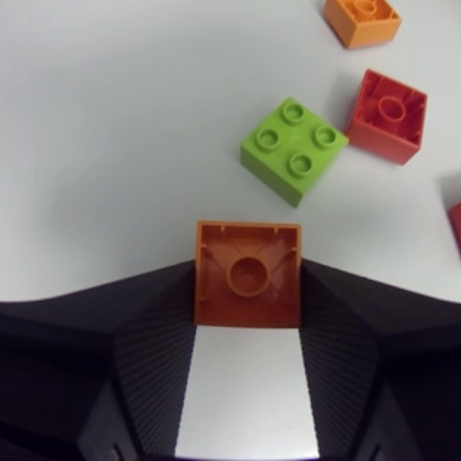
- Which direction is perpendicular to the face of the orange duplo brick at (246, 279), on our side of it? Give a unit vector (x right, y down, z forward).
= x=-0.07, y=-0.41, z=-0.91
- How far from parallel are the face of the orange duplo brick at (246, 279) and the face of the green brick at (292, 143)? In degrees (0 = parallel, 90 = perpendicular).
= 12°
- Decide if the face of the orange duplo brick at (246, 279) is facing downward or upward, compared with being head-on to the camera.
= Up
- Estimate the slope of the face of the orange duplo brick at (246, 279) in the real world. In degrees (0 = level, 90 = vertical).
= 12°
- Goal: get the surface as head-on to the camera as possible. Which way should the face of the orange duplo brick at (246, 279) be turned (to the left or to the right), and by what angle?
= Turn it right by 2°
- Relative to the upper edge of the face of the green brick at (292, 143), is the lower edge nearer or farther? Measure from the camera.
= Nearer
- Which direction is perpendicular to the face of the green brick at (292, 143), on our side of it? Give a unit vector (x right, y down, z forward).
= x=-0.04, y=-0.22, z=-0.97
